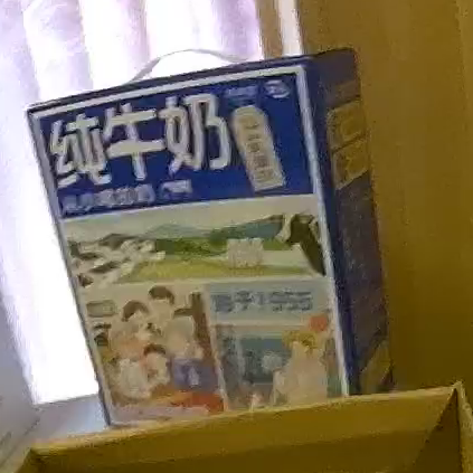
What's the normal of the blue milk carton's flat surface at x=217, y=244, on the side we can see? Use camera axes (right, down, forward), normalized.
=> (-0.40, 0.28, -0.87)
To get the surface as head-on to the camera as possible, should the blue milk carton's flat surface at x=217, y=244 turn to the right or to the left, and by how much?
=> Turn it right by 26°.
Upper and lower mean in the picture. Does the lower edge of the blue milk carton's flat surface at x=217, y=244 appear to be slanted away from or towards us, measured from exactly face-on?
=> Away.
